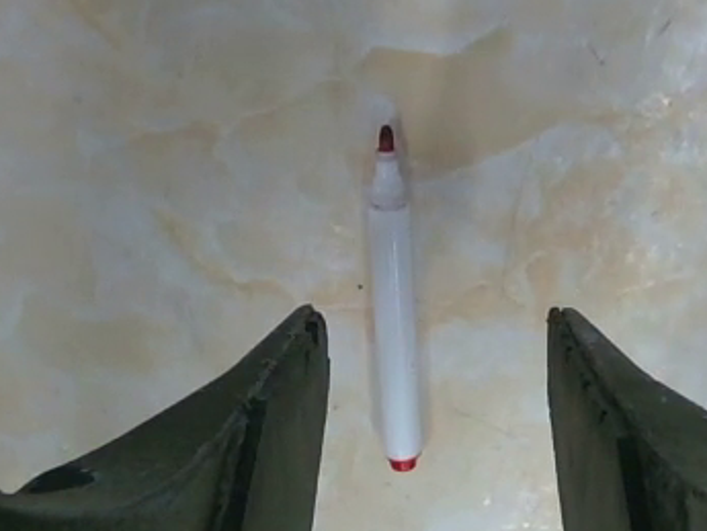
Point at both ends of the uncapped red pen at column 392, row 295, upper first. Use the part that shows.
column 382, row 124 and column 402, row 470
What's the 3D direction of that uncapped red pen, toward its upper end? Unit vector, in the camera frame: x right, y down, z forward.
(-0.07, -0.90, -0.44)
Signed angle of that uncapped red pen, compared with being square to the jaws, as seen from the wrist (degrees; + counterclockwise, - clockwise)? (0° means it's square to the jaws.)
1
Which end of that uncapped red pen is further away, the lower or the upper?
Lower.
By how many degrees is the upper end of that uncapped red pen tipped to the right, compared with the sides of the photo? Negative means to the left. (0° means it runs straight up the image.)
-3
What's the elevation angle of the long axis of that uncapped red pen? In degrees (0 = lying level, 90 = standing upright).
1 degree.
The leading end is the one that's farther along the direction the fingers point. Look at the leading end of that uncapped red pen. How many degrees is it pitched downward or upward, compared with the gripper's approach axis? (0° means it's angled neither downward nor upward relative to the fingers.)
Up by 64 degrees.
